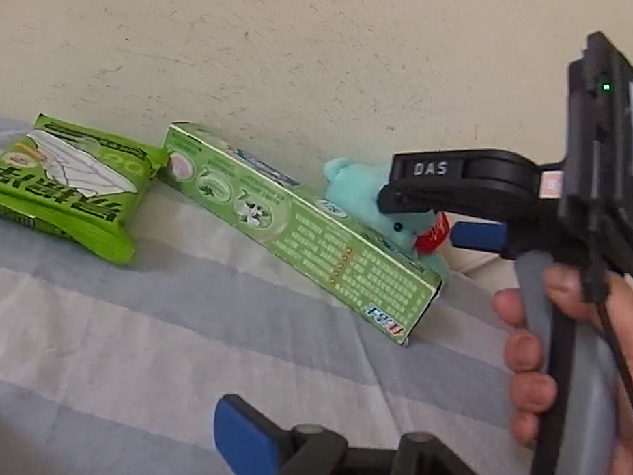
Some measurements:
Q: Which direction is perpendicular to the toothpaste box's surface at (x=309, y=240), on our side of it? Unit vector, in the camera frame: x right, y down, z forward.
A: [-0.35, 0.18, -0.92]
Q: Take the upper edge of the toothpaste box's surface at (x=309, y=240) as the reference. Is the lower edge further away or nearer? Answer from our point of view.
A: Further away
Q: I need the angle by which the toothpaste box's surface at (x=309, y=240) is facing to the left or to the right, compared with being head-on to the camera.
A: To the left by 22 degrees
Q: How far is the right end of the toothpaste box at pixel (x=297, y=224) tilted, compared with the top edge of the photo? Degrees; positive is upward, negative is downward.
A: -34
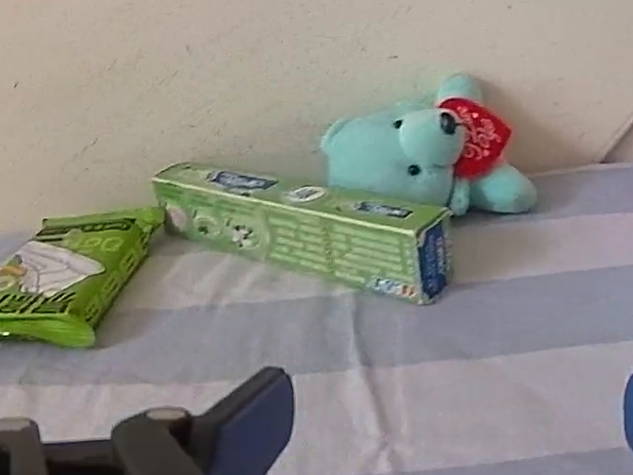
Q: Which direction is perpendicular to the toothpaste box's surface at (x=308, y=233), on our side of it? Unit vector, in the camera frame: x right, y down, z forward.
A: [-0.63, 0.41, -0.66]
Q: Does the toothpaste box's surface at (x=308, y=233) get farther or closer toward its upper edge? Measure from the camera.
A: Closer
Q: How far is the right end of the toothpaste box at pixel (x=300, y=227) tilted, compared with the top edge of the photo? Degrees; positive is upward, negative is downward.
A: -15
